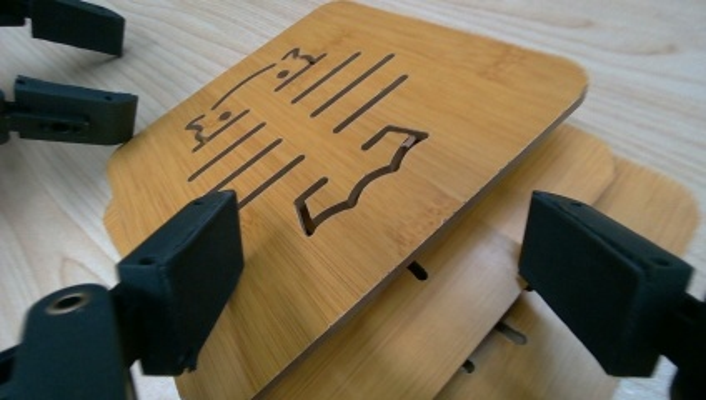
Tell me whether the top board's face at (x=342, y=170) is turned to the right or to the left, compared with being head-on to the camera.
Left.
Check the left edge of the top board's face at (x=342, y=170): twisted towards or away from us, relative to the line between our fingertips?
Away.
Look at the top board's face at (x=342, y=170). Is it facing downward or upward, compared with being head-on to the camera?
Up.
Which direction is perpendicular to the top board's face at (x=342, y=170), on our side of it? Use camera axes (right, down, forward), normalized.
[-0.25, -0.54, -0.81]
